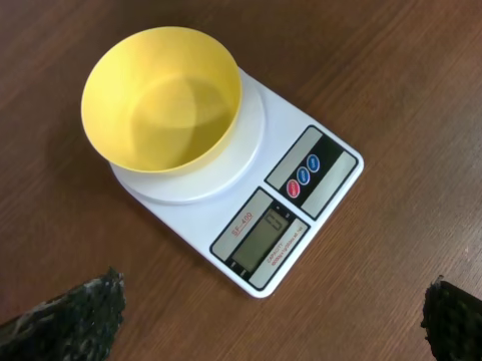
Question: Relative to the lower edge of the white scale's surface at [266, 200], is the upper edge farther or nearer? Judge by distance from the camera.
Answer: farther

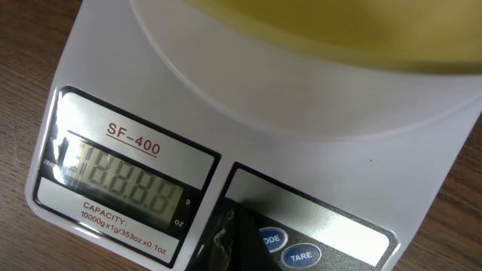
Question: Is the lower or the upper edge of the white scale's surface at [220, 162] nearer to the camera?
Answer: upper

